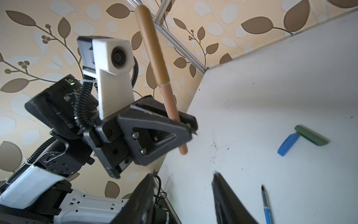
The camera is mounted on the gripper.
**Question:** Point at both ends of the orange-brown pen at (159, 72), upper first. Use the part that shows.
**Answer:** (139, 5) and (175, 123)

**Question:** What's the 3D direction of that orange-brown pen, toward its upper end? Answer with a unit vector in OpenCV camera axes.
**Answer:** x=-0.27, y=-0.88, z=-0.38

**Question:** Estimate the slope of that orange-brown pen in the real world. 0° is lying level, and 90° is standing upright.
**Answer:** 53 deg

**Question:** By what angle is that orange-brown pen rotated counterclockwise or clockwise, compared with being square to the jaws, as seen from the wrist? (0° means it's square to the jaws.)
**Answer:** CCW by 15 deg

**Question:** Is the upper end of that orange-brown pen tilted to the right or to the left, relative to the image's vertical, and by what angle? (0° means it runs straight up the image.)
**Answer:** Left by 17 deg

